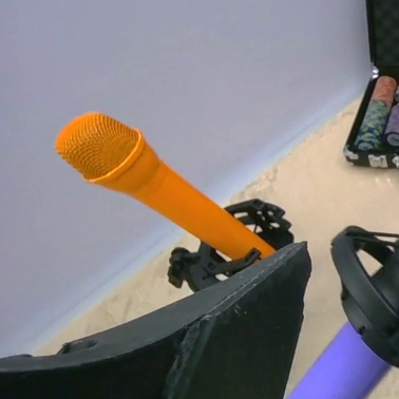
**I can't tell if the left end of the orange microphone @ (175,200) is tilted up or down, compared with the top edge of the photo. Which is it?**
up

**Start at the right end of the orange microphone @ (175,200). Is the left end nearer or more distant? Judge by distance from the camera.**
nearer

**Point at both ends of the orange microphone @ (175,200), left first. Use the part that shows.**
(65,126) and (266,261)

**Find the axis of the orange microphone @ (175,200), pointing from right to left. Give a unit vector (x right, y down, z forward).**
(-0.65, -0.52, -0.55)

